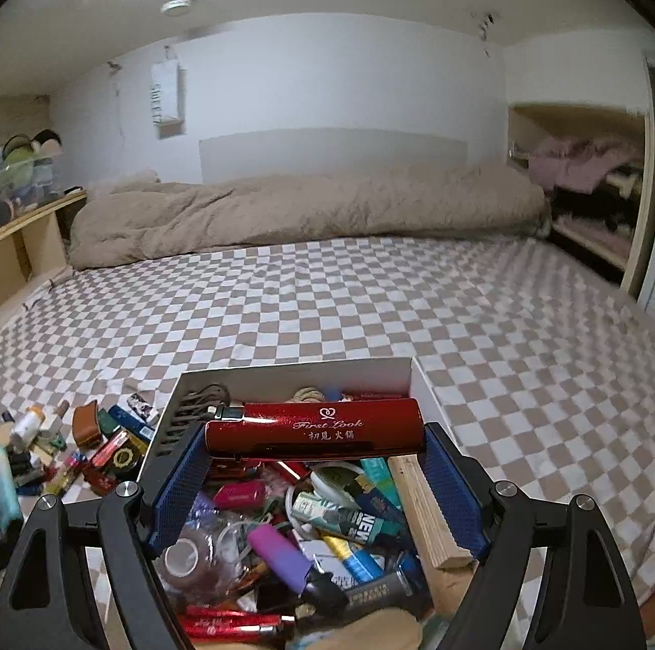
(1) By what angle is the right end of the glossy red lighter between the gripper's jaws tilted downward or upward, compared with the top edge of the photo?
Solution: 1 degree upward
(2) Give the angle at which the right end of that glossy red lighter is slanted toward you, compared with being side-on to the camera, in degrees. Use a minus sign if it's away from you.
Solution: -2
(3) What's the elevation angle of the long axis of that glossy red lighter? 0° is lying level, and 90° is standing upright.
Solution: 5 degrees
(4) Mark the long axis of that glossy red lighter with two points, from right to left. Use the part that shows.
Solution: <423, 426> and <205, 430>
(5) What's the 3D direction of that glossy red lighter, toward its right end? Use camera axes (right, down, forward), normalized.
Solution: x=1.00, y=0.00, z=0.08
